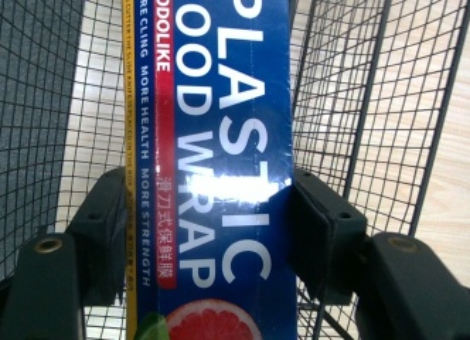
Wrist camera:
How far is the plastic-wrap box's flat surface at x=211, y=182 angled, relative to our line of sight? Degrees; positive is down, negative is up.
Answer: 0
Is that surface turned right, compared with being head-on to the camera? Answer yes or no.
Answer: Yes
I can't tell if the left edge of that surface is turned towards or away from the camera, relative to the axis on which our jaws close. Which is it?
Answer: Towards the camera
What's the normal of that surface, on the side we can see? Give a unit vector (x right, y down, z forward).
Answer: x=0.35, y=-0.03, z=-0.94
